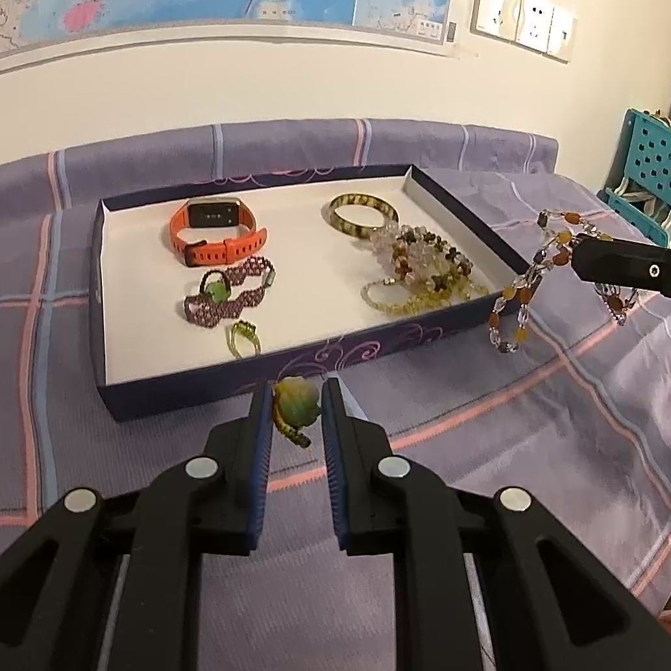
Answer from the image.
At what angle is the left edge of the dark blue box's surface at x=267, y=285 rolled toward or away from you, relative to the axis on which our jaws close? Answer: 4 deg toward me
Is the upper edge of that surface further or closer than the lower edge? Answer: Further
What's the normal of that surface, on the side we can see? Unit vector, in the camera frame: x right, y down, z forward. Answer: x=0.16, y=-0.65, z=-0.74
